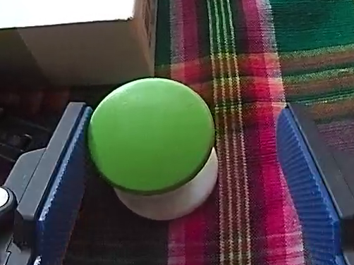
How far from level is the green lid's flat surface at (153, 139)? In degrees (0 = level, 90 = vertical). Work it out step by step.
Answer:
Normal (right, down, forward): [-0.09, -0.28, -0.96]
Up: [-0.12, -0.42, -0.90]
Result: 9 deg
